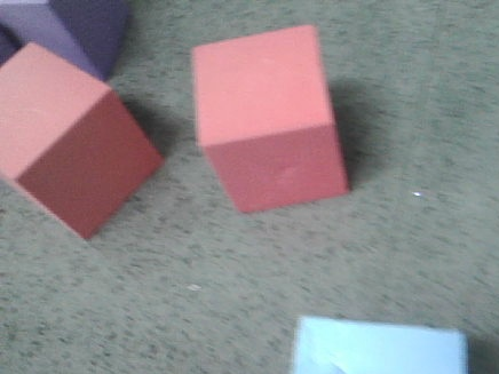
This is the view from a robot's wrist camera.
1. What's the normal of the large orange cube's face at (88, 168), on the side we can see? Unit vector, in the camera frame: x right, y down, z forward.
x=0.73, y=0.44, z=-0.53
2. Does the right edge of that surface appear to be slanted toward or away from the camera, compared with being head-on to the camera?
away
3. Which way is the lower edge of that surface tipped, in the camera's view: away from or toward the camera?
away
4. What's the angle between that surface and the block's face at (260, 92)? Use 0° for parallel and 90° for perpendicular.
89 deg
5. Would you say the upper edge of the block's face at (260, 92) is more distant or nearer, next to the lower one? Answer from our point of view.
more distant
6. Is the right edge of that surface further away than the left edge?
no
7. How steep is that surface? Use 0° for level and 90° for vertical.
0 deg
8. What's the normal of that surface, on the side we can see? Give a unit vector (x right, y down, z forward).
x=-0.25, y=-0.54, z=-0.81
